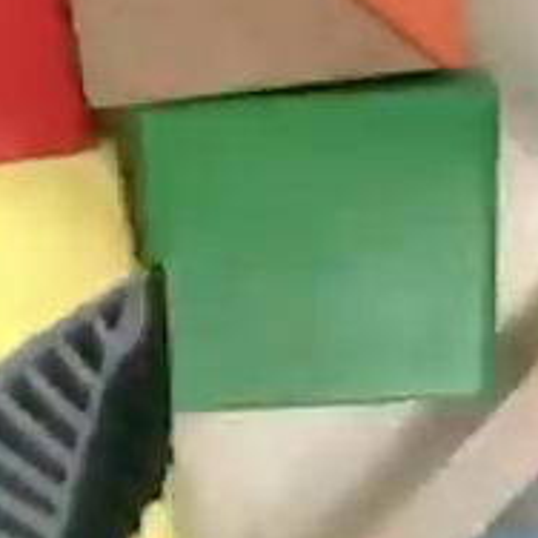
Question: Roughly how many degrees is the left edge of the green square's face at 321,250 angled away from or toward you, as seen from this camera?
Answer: Away by 2°

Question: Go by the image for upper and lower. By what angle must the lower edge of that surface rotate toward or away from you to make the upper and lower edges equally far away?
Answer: Turn it toward me by 26°

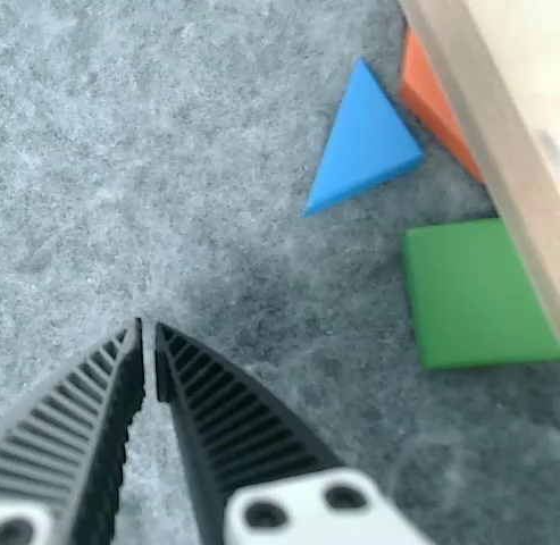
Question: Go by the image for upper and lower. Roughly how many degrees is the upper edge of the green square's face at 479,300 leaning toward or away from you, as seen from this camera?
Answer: Away by 2°

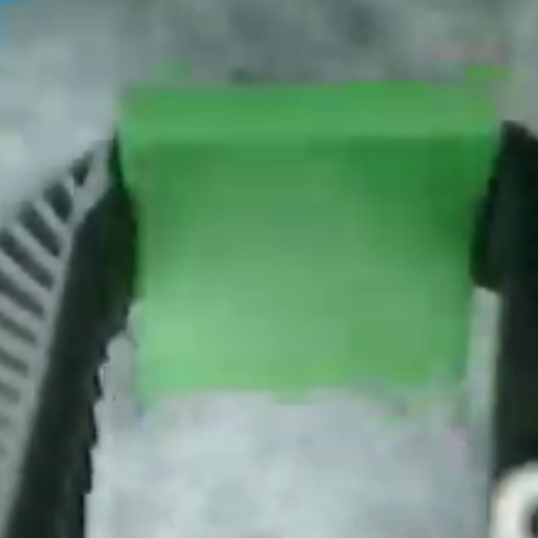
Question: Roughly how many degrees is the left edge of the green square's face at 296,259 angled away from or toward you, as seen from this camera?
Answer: Toward by 2°

